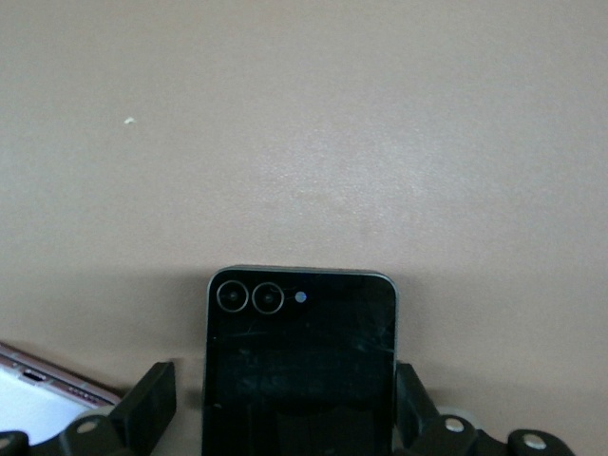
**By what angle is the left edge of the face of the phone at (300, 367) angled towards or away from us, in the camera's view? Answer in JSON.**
{"direction": "away", "degrees": 2}

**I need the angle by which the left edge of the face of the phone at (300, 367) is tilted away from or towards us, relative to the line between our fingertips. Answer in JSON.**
{"direction": "away", "degrees": 1}

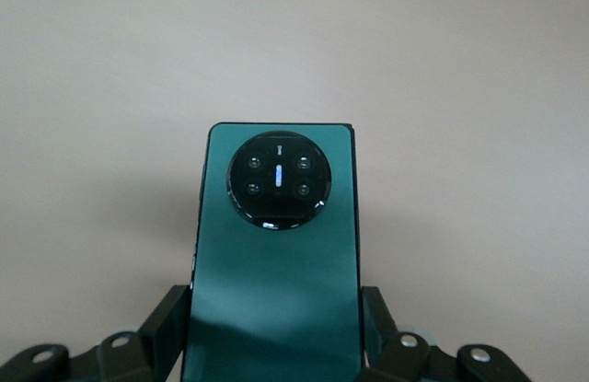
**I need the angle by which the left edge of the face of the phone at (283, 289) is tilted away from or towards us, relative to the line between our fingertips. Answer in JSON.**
{"direction": "none", "degrees": 0}

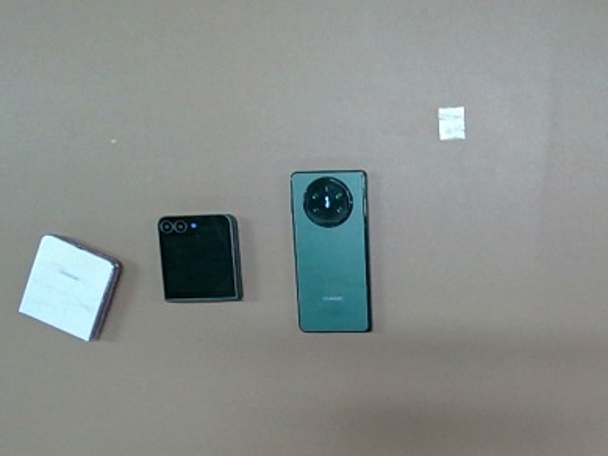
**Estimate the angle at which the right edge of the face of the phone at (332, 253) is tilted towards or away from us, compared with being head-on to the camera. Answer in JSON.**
{"direction": "towards", "degrees": 14}

